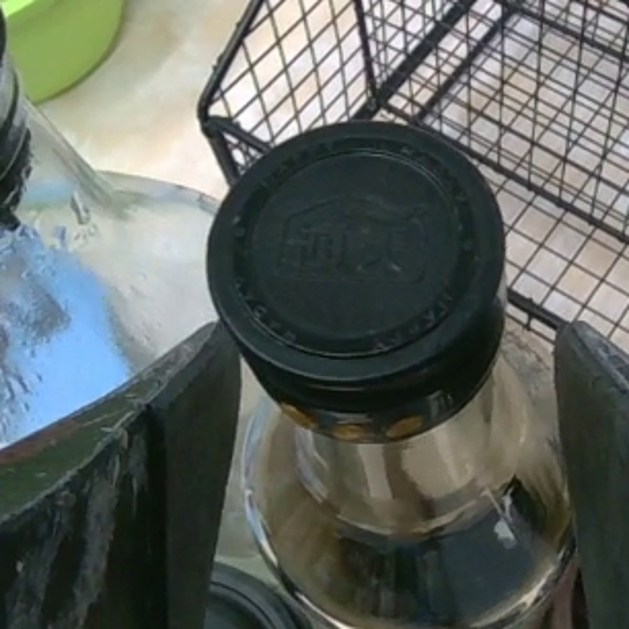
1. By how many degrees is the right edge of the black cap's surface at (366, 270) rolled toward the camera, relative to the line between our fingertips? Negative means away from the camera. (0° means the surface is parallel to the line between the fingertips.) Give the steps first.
Normal (right, down, forward): [-0.12, -0.37, -0.92]
Line between the fingertips: [0.99, 0.01, -0.11]
Result: 1
